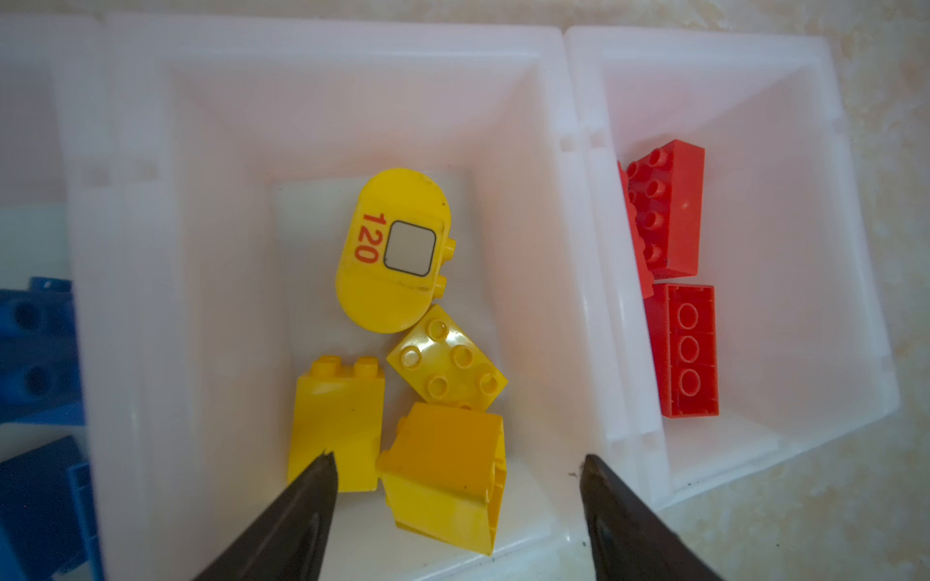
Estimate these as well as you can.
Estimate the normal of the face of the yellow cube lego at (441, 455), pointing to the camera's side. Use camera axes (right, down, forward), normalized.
(-0.11, -0.85, -0.52)
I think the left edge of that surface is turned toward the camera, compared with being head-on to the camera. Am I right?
No.
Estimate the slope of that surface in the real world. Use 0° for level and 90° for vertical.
59°.
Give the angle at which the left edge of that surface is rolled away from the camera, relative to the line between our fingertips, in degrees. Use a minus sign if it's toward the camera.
7
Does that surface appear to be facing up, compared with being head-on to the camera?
Yes.
